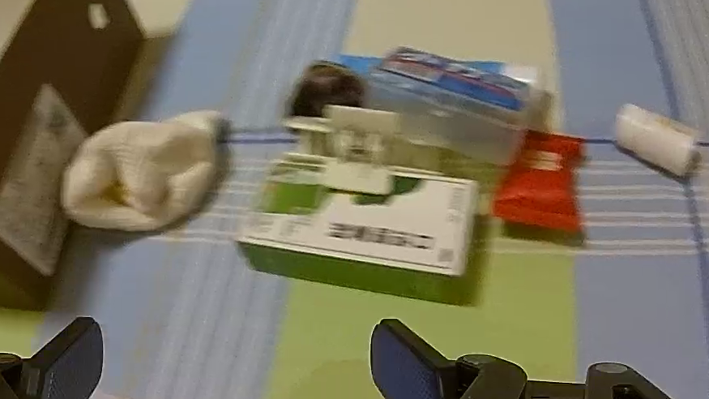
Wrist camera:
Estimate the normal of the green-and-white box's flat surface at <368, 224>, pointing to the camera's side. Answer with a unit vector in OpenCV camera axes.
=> x=-0.14, y=-0.56, z=-0.82
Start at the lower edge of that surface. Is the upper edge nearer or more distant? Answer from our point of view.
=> more distant
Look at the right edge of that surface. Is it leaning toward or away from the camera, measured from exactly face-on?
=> toward
